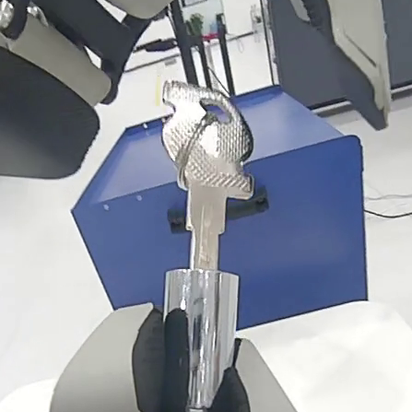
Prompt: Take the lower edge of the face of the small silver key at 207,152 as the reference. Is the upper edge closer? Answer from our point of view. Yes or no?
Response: no

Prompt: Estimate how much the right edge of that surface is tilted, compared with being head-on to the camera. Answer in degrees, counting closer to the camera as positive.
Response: -1

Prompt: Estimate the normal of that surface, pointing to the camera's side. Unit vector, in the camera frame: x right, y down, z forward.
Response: x=0.01, y=-0.28, z=-0.96

